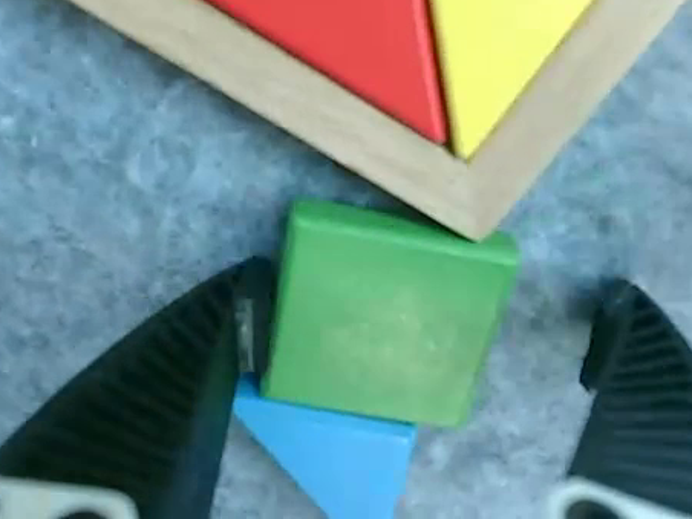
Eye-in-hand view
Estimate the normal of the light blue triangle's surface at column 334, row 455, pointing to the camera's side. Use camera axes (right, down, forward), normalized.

(-0.02, 0.52, -0.86)

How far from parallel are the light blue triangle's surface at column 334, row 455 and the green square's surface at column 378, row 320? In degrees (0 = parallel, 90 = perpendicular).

2 degrees

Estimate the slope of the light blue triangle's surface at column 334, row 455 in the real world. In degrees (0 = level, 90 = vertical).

2 degrees

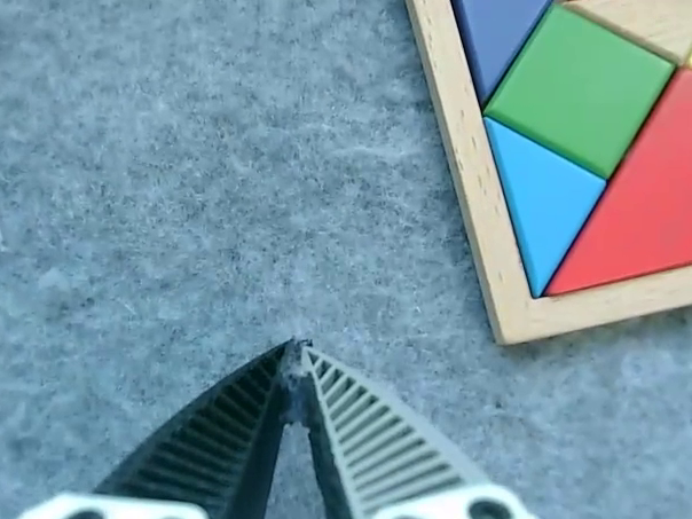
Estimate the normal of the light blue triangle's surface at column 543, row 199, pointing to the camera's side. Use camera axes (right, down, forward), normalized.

(-0.03, -0.12, -0.99)

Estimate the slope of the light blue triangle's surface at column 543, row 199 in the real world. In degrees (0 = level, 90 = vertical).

2 degrees

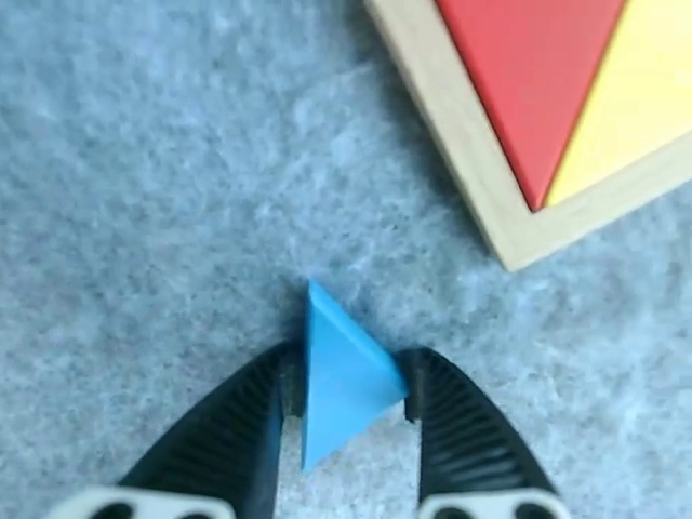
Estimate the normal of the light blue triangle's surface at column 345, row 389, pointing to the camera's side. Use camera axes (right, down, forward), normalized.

(0.04, 0.38, -0.92)

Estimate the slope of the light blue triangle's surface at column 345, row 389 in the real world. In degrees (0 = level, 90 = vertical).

2 degrees

